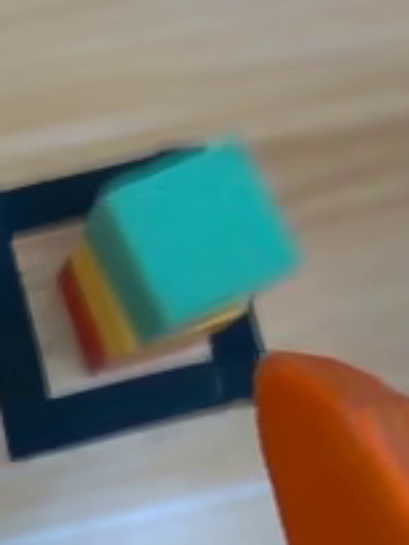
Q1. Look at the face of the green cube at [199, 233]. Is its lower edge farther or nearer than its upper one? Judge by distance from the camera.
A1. nearer

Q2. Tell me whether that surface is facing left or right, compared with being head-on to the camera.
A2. right

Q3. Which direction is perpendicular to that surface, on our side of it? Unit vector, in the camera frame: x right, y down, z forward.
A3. (0.24, -0.16, -0.96)

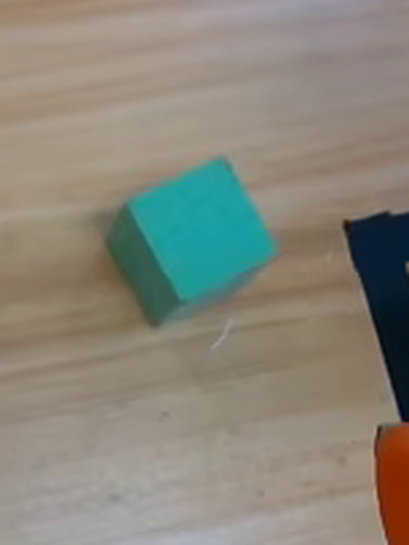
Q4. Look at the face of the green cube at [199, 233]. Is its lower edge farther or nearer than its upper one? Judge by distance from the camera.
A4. nearer

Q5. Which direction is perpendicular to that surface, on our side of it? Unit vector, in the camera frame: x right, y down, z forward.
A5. (0.26, -0.28, -0.92)

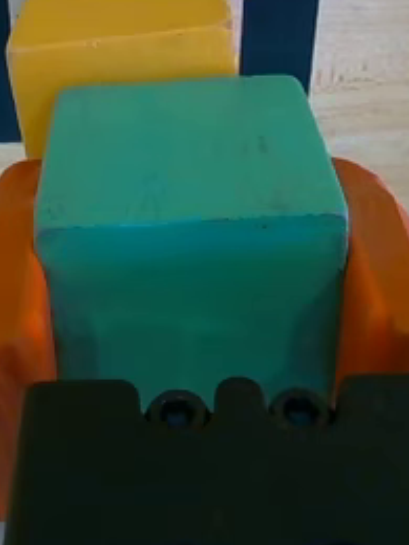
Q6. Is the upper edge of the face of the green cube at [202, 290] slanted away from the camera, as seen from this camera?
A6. no

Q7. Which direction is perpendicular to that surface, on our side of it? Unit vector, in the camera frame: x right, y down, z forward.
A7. (0.04, 0.64, -0.77)

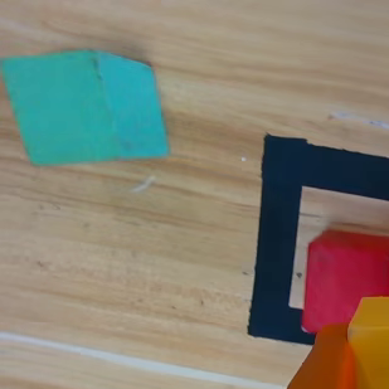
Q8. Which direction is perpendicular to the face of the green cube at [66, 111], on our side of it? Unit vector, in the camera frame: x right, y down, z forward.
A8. (-0.42, 0.11, -0.90)

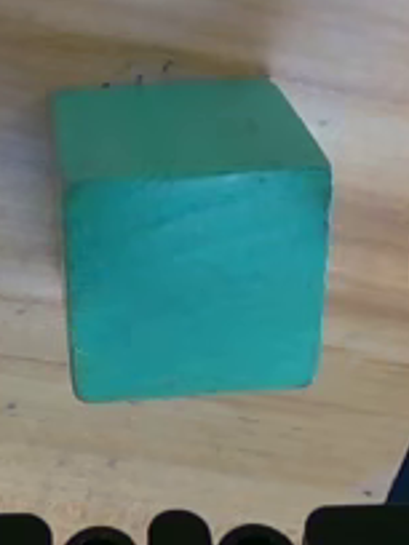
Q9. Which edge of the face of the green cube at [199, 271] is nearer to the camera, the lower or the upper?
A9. the upper edge

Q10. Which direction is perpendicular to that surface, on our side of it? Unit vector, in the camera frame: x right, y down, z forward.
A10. (0.17, 0.48, -0.86)

